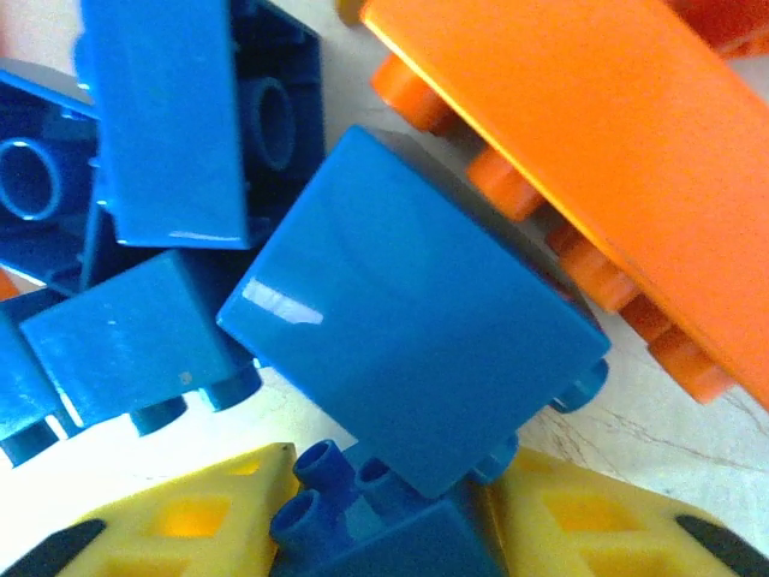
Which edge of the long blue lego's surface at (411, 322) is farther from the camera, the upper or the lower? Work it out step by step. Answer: Normal (right, down, forward): x=-0.21, y=0.26, z=-0.94
Result: The lower edge.
